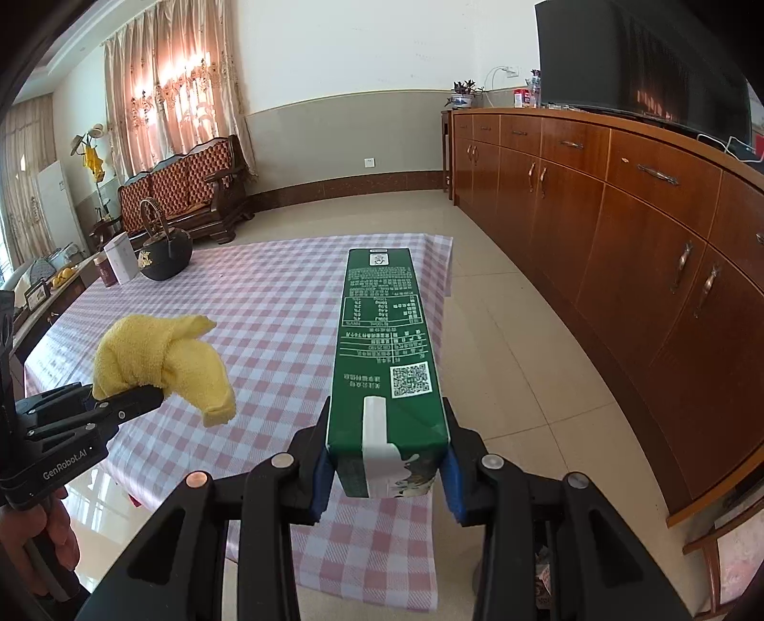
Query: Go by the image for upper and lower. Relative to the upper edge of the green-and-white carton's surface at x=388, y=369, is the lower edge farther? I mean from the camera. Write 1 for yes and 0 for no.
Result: 0
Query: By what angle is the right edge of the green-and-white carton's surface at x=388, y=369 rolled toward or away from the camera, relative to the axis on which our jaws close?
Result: 1 deg toward the camera.
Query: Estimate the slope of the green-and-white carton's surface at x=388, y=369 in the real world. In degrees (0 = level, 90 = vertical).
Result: 5 deg.
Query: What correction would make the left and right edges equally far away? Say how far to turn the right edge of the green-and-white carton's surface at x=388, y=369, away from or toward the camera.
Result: 0 deg.
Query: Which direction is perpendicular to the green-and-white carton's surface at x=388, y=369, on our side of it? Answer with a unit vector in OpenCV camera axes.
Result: x=-0.02, y=-0.75, z=-0.66
